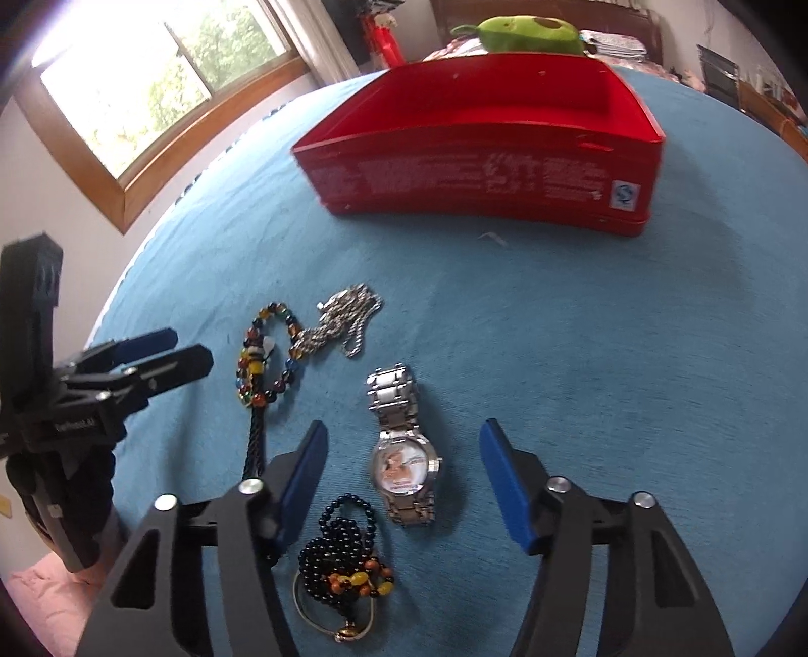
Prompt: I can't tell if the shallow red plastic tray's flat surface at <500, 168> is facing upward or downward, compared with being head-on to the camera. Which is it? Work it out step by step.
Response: Normal (right, down, forward): x=-0.35, y=0.84, z=-0.42
Result: down

